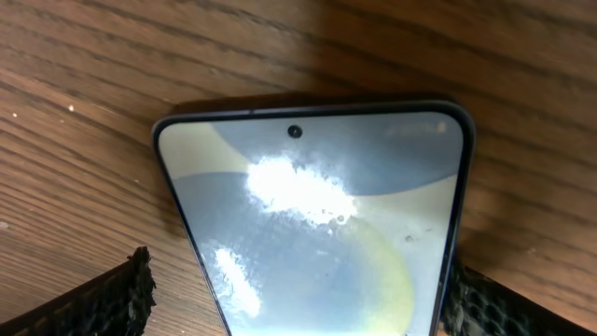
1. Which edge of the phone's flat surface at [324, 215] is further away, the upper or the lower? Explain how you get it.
Normal (right, down, forward): x=-0.13, y=0.48, z=-0.87
Result: Lower.
